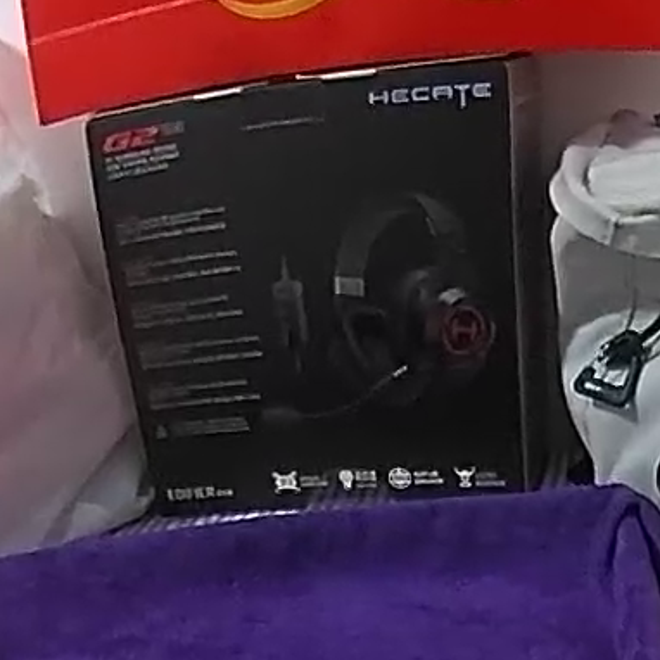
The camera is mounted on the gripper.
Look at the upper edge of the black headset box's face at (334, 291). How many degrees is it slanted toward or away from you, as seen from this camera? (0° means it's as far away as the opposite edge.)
16 degrees toward me.
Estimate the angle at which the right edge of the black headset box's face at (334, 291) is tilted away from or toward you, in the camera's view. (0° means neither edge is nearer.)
17 degrees toward me.
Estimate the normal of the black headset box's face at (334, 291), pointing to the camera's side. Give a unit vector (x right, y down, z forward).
[-0.28, 0.30, -0.91]
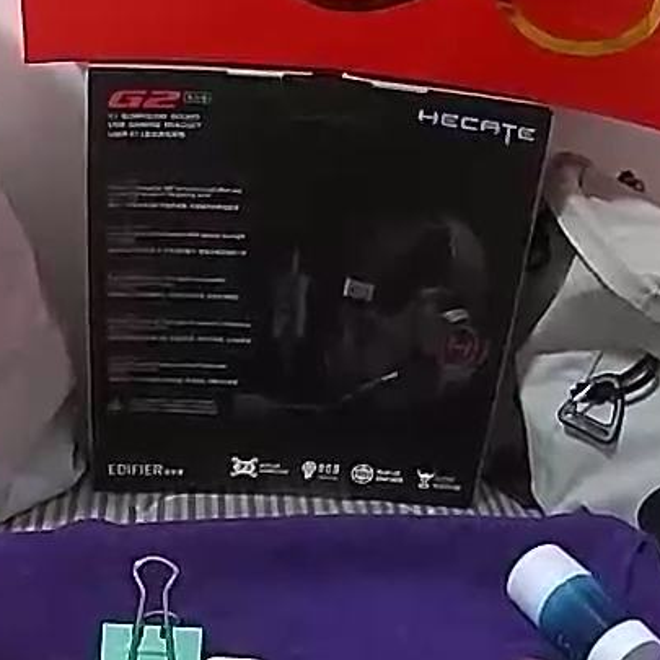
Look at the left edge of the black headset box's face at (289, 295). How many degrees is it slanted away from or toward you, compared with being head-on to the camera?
5 degrees toward me.
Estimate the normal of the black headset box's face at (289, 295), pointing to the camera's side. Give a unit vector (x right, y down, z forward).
[0.11, 0.37, -0.92]
